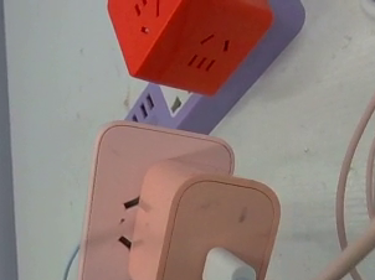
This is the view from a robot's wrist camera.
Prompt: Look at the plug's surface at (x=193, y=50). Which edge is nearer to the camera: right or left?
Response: Left

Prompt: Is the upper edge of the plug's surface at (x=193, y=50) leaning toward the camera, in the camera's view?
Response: Yes

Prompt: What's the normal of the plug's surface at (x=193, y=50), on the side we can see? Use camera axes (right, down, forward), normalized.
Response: [0.30, 0.78, -0.56]

